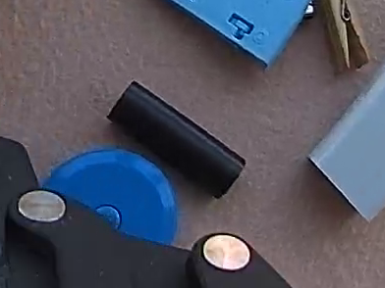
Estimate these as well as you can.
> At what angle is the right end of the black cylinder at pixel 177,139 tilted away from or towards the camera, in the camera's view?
away by 3 degrees
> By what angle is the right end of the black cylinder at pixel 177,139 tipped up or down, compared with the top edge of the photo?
down by 36 degrees
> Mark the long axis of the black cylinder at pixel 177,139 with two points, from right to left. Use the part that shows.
235,181 and 119,97
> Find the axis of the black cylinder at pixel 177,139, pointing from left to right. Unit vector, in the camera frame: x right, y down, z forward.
x=0.81, y=0.58, z=0.07
